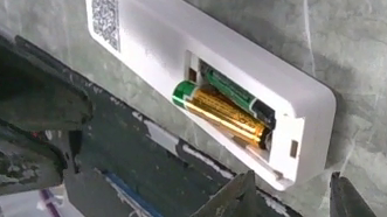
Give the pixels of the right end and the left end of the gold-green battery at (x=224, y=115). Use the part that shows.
(x=271, y=142) and (x=176, y=87)
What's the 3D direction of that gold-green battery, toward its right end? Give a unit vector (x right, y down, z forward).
x=0.69, y=0.42, z=-0.59
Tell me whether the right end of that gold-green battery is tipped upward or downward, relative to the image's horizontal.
Down
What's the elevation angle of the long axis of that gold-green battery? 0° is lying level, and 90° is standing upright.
11 degrees
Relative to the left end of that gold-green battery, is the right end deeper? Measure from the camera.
No
